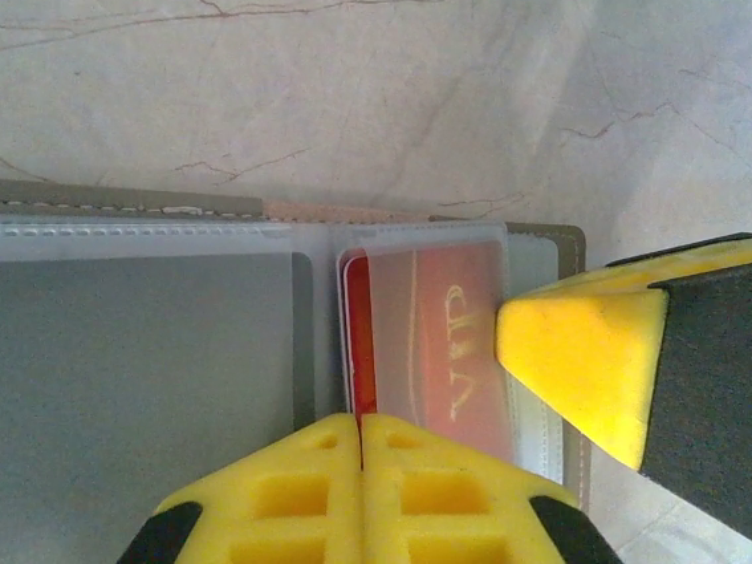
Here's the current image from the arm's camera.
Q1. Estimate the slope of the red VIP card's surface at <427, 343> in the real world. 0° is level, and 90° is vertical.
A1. 2 degrees.

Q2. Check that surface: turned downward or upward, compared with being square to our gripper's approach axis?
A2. Up.

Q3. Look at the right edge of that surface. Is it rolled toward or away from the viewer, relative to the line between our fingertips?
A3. Away.

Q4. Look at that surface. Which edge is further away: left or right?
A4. Right.

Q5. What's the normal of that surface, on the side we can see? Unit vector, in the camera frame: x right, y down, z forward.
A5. [0.62, 0.07, -0.78]

